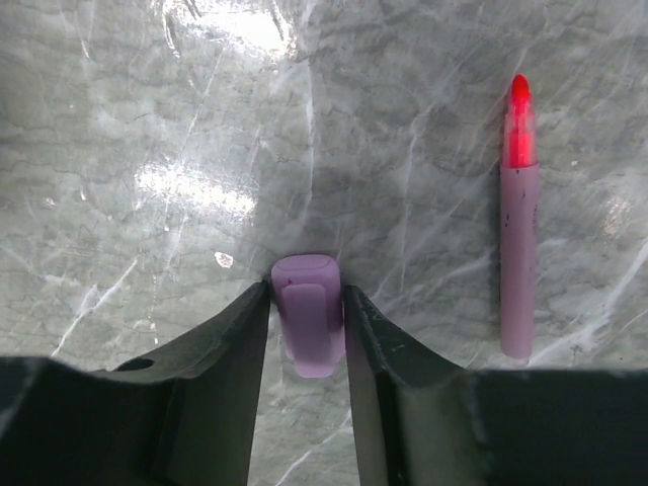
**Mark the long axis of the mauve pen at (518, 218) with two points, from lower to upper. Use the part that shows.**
(516, 358) and (518, 74)

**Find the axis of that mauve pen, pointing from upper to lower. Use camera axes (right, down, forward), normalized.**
x=0.21, y=0.87, z=0.45

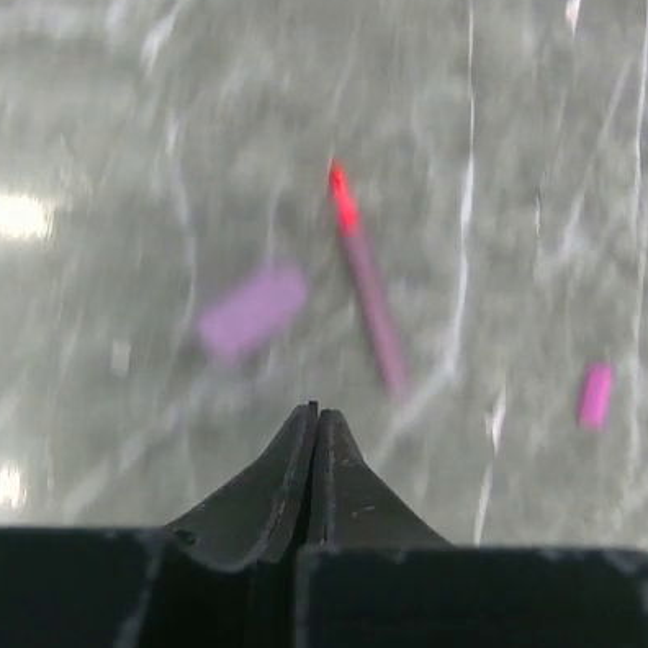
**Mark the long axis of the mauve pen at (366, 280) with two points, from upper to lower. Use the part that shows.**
(332, 162) and (400, 395)

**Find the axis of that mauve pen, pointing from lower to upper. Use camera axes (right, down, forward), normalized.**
x=-0.30, y=-0.92, z=-0.27

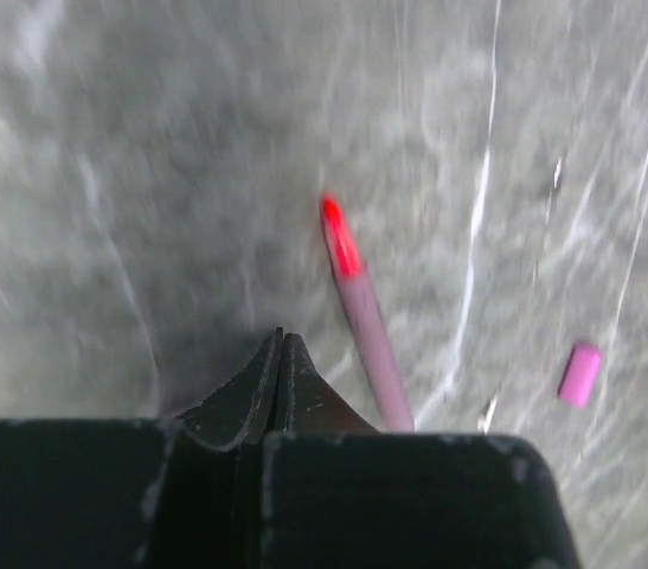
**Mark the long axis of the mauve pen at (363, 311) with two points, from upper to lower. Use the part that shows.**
(324, 195) and (402, 433)

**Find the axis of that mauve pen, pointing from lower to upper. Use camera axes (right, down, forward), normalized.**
x=-0.29, y=-0.78, z=-0.55

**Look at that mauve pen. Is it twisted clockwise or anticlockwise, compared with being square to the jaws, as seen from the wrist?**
anticlockwise

